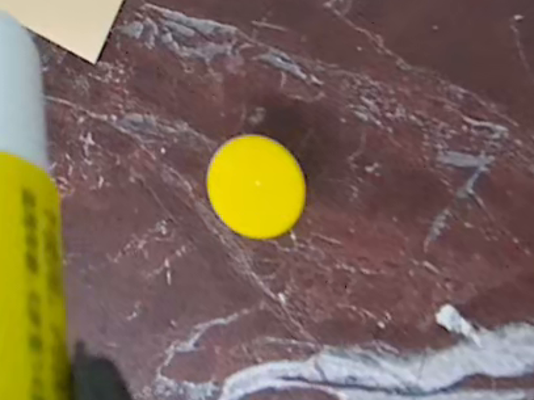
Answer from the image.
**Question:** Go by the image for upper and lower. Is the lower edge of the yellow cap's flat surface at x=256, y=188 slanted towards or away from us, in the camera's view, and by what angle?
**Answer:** 0°.

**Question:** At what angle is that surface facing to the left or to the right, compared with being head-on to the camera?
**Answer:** 5° left.

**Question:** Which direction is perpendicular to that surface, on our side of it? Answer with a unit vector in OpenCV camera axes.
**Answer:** [-0.07, 0.02, -1.00]

